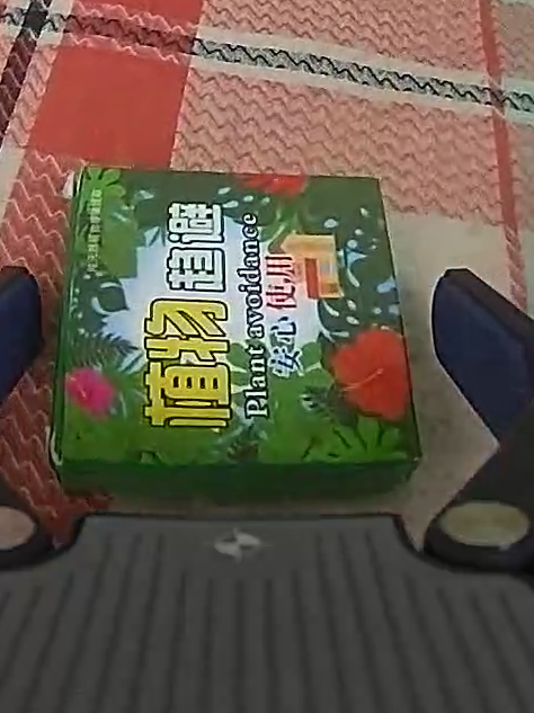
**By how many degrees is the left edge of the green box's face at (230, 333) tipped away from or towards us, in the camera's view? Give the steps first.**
Normal (right, down, forward): x=0.09, y=-0.42, z=-0.91
Result: 3° towards

